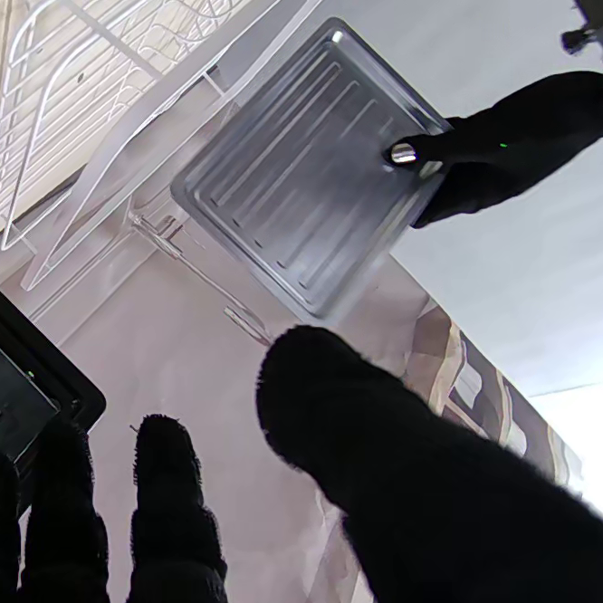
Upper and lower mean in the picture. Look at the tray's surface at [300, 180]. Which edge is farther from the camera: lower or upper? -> the upper edge
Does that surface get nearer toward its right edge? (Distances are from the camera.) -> no
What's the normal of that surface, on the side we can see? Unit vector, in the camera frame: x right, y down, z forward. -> [0.51, -0.17, -0.84]
